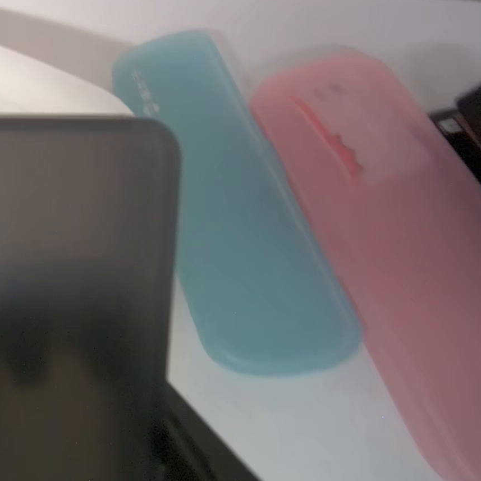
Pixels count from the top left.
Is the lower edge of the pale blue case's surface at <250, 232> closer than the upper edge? Yes.
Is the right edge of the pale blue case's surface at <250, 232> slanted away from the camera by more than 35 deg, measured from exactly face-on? No.
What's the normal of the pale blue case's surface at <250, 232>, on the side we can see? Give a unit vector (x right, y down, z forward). [0.21, -0.23, -0.95]
